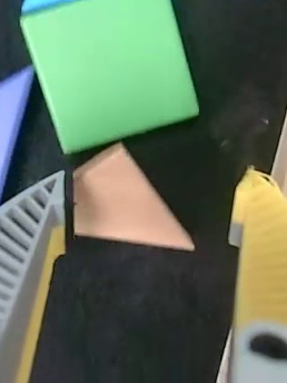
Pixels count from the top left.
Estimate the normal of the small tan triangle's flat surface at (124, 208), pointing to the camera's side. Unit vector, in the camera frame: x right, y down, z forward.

[0.05, 0.47, -0.88]

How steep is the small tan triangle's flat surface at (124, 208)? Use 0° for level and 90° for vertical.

6 deg

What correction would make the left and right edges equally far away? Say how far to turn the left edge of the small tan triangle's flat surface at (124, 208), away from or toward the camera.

turn it away from the camera by 1 deg

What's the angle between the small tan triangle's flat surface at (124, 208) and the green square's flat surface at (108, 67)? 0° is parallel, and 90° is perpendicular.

8 deg

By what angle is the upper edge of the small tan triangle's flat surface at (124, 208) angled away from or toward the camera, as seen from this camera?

toward the camera by 30 deg

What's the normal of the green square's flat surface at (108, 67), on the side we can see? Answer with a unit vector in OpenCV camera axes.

[0.11, 0.36, -0.93]

